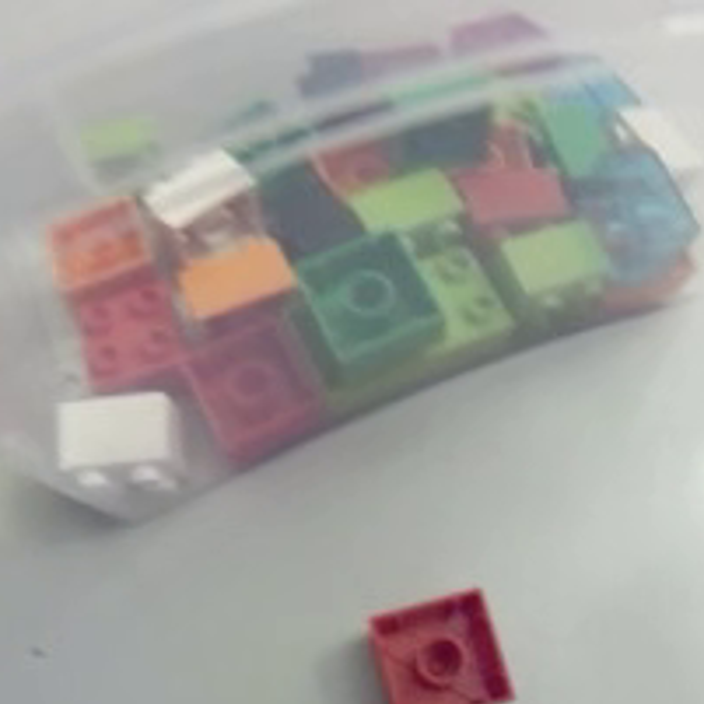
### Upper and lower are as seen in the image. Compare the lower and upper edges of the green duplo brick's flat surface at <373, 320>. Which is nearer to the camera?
the upper edge

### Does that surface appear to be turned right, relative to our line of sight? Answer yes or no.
yes

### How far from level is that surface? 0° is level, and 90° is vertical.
84 degrees

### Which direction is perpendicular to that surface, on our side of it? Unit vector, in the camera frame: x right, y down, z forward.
(0.39, 0.85, -0.36)

